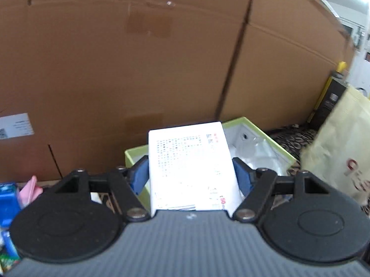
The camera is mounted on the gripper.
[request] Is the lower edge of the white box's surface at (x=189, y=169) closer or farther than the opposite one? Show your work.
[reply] Normal (right, down, forward): (-0.02, -0.57, -0.82)
Result: closer
